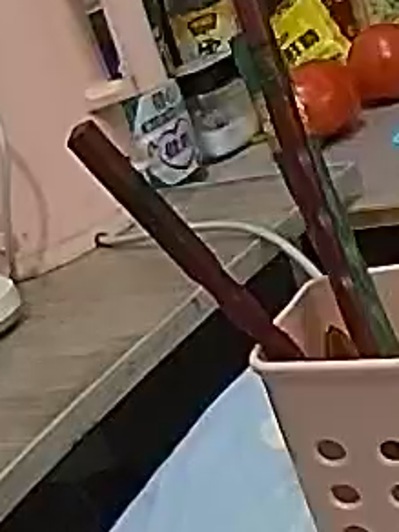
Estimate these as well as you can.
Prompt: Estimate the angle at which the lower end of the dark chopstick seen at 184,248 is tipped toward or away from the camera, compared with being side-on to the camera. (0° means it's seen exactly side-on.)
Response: Away from the camera by 16 degrees.

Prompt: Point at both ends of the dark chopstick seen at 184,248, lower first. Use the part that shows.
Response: 298,368 and 74,127

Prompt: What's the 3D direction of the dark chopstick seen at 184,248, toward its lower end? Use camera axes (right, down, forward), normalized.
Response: (0.67, 0.69, 0.29)

